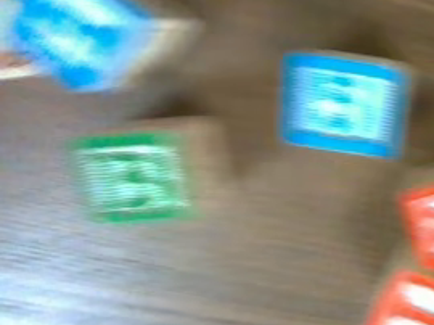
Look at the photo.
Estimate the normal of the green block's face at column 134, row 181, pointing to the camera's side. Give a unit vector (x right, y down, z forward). [-0.38, 0.26, -0.89]
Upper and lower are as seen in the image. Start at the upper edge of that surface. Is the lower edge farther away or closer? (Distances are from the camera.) farther away
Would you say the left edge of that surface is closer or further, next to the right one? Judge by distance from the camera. further
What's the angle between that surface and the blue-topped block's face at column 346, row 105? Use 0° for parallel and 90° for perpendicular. 1°
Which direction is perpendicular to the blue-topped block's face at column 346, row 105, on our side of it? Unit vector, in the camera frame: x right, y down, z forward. [-0.39, 0.26, -0.88]
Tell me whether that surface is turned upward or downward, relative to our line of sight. down
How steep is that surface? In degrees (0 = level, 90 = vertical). 1°
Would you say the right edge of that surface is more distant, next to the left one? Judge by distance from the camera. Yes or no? no
